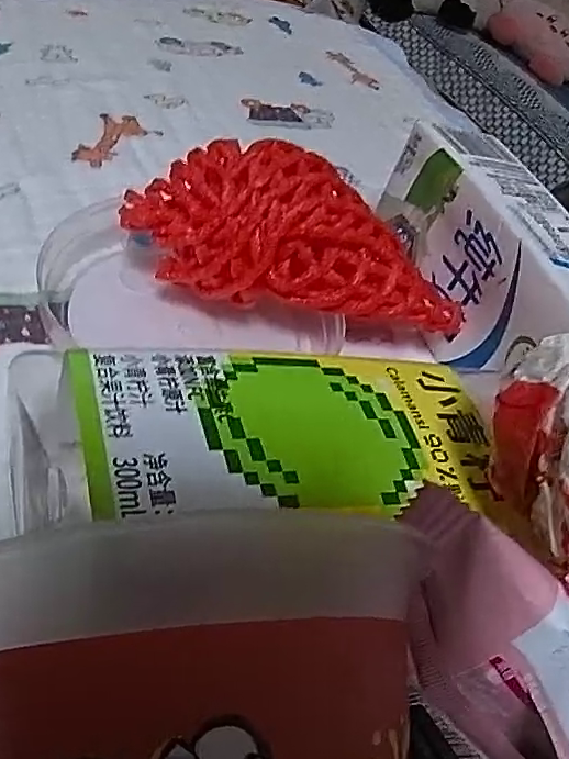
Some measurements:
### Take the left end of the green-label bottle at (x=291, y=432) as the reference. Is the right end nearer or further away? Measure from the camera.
further away

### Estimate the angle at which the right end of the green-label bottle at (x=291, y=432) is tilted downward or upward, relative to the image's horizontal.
upward by 2 degrees

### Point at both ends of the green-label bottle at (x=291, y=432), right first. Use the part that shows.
(x=516, y=428) and (x=65, y=445)

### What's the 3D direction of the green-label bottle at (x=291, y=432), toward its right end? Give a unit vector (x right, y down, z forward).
x=0.89, y=-0.01, z=0.45

